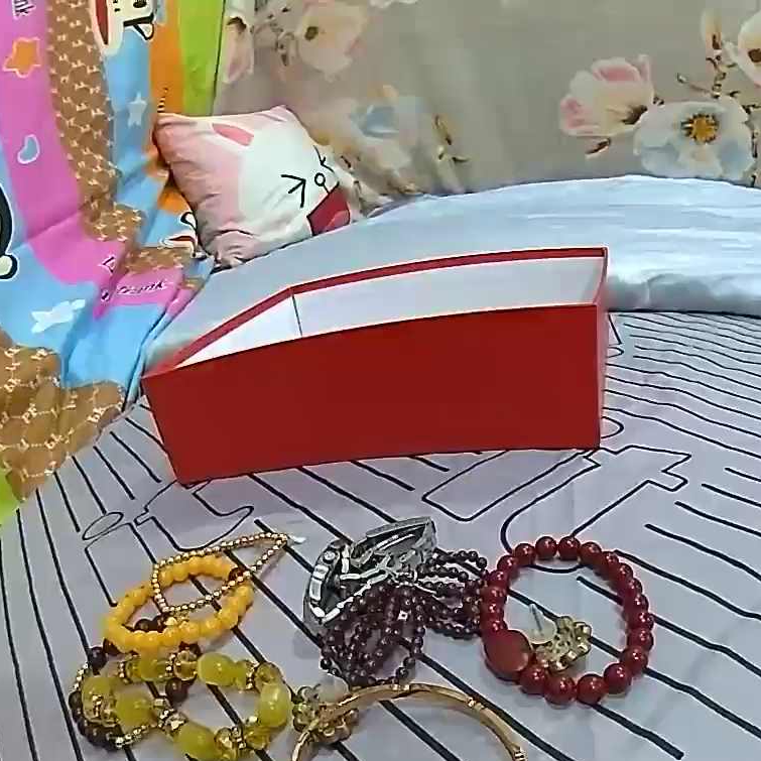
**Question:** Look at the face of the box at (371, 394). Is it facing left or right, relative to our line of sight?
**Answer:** Left

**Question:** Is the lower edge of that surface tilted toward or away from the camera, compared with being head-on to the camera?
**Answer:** Away from the camera

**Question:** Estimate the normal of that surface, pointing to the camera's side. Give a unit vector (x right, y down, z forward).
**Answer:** (-0.30, 0.38, -0.87)

